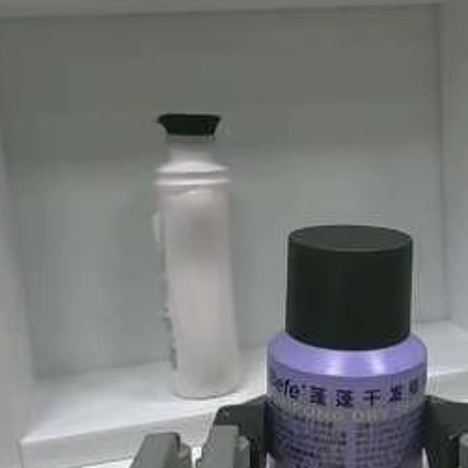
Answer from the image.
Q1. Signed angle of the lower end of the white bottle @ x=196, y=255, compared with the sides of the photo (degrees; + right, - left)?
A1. 3

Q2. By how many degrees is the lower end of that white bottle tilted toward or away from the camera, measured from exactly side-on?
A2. Away from the camera by 8°.

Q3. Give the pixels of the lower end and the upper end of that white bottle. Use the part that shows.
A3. x=204, y=397 and x=189, y=114

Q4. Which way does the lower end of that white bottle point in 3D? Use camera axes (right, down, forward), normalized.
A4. [0.04, 0.99, 0.11]

